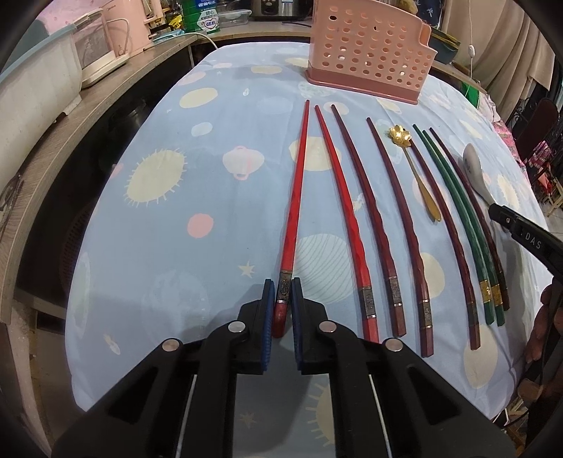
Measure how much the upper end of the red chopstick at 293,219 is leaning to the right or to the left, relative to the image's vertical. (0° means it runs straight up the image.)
to the right by 8 deg
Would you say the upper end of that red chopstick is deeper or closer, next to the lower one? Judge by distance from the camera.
deeper
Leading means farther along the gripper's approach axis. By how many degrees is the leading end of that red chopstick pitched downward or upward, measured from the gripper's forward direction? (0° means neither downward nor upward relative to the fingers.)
upward by 47 deg
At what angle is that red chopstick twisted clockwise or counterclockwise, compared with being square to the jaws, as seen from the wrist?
clockwise by 11 deg
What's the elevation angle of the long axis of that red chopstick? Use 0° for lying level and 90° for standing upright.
1 deg
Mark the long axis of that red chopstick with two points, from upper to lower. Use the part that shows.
307,100 and 276,338
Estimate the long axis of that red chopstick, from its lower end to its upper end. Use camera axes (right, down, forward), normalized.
x=0.14, y=-0.87, z=0.47
